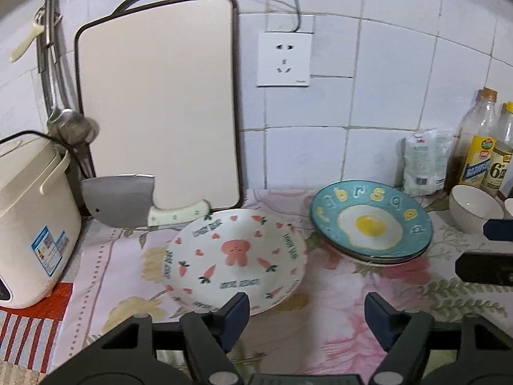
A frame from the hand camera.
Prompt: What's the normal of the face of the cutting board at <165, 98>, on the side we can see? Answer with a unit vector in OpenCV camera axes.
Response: (0.03, 0.43, -0.90)

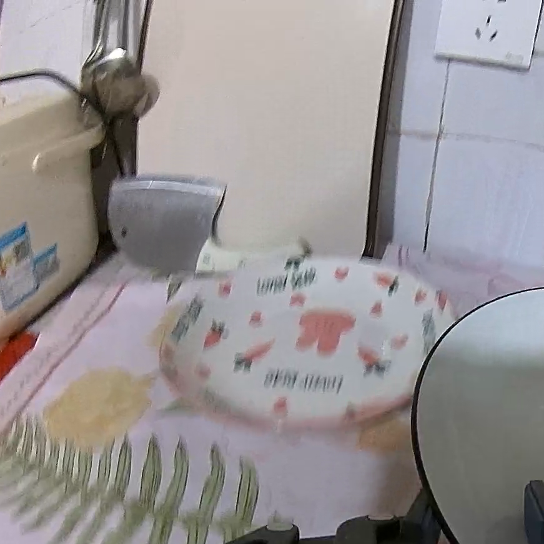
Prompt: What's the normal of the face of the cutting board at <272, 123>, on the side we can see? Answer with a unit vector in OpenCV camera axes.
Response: (-0.40, 0.29, -0.87)

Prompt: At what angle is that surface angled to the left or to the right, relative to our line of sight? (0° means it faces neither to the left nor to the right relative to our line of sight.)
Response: 25° left

